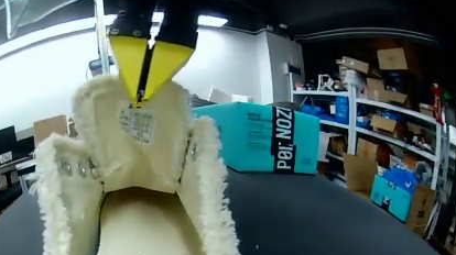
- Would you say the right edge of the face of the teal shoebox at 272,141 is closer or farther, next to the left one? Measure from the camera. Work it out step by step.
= Normal (right, down, forward): x=0.40, y=0.04, z=-0.92
Result: farther
